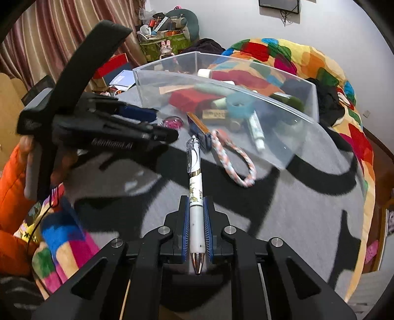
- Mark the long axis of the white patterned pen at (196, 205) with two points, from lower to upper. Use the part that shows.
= (198, 274) and (193, 135)
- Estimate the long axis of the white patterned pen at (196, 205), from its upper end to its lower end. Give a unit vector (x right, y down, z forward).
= (0.04, 0.73, -0.68)
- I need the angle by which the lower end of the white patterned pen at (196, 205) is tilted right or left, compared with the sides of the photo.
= right by 2°
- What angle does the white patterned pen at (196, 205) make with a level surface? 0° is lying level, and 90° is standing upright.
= 4°
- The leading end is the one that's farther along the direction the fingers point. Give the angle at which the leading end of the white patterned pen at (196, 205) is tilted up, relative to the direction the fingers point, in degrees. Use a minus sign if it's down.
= 33
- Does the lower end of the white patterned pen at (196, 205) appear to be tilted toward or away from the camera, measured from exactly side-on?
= toward the camera
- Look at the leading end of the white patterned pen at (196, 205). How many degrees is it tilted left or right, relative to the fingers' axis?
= left by 2°
